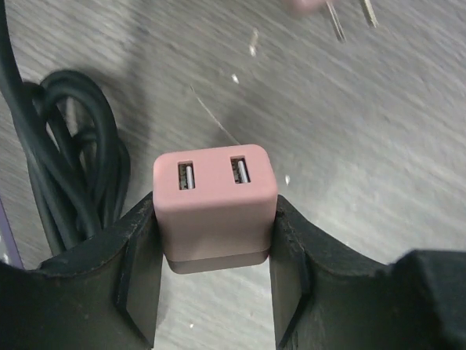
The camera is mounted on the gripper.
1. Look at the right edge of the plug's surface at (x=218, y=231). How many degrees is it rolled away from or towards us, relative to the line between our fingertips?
away from us by 5°
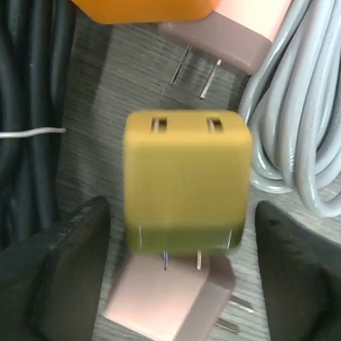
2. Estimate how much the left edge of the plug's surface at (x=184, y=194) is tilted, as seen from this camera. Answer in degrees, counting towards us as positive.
4
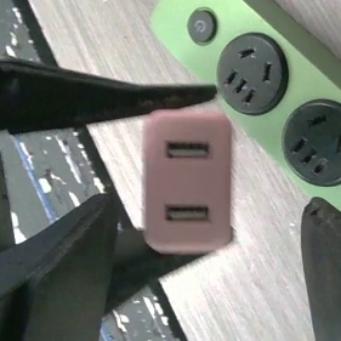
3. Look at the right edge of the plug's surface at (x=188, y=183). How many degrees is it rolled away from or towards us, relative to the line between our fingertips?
away from us by 3°
